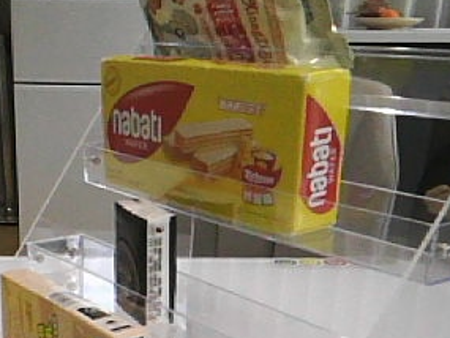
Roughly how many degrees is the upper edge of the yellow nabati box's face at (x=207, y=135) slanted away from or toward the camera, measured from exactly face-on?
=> 8 deg toward the camera
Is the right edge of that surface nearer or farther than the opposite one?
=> nearer
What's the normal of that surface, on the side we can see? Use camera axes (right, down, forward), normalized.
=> [-0.73, 0.12, -0.67]
